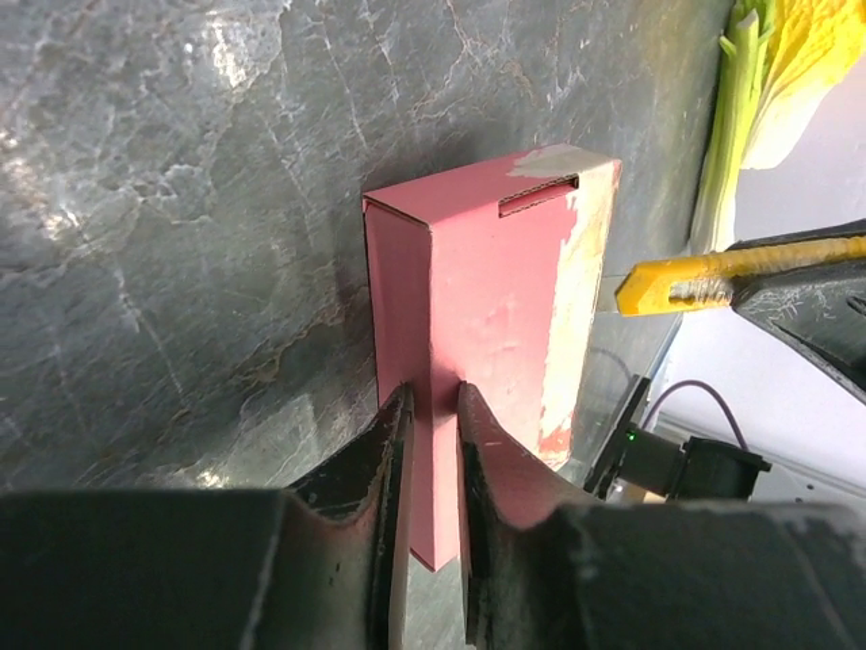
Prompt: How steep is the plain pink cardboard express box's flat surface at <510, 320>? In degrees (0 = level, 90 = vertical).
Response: 12 degrees.

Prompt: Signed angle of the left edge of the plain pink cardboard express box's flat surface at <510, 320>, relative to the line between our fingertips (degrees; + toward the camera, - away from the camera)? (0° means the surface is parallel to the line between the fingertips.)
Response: 43

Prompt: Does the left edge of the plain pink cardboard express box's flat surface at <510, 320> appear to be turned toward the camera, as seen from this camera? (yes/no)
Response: Yes.

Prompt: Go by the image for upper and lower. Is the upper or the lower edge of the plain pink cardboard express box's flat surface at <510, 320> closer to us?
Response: Upper.

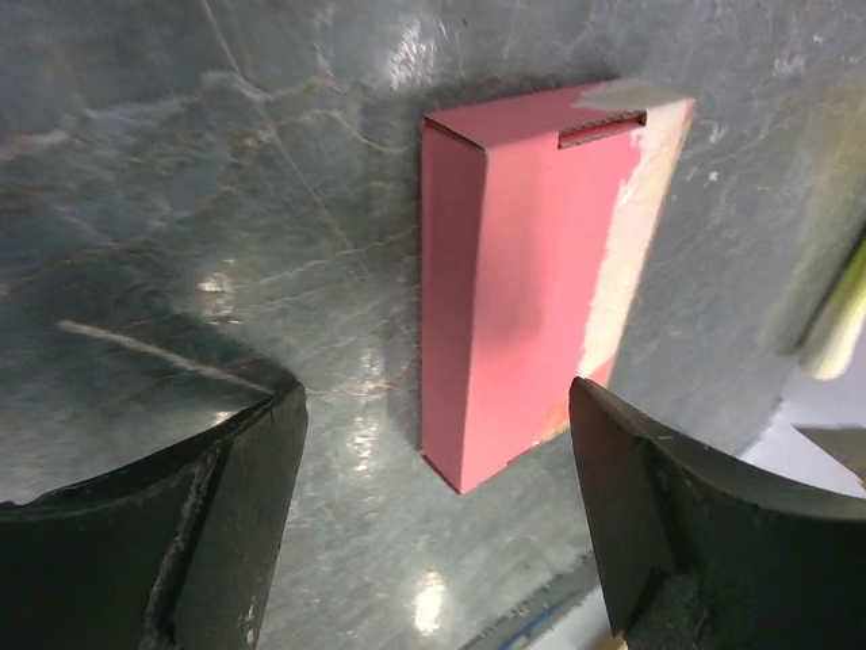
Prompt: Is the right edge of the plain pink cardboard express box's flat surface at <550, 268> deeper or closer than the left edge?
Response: Deeper.

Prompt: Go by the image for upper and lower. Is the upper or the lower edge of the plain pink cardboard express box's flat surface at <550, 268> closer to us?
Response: Upper.

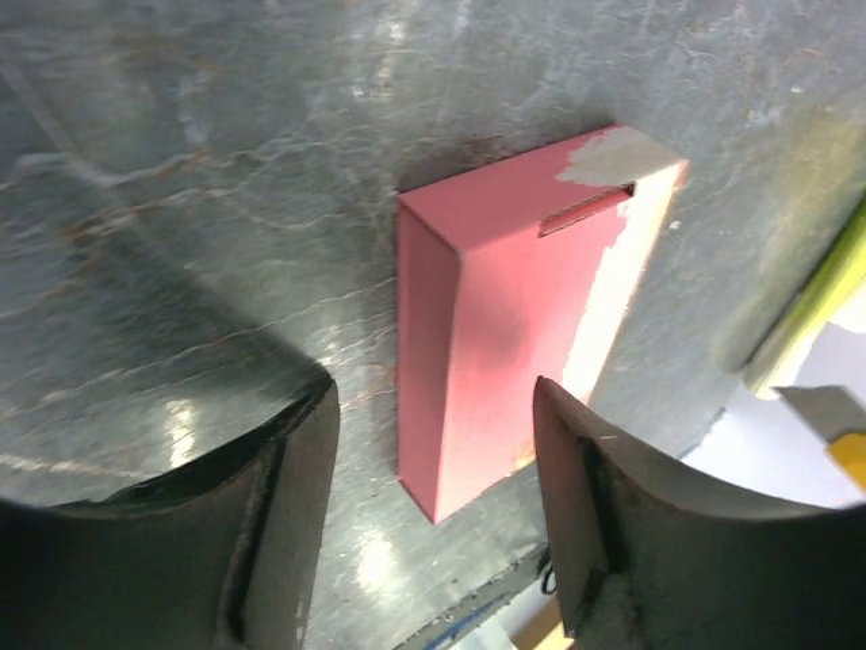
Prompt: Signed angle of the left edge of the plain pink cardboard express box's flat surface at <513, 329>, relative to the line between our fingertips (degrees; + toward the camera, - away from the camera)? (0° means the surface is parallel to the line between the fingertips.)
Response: 36

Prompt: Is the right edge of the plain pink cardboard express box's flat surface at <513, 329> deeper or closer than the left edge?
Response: Deeper.

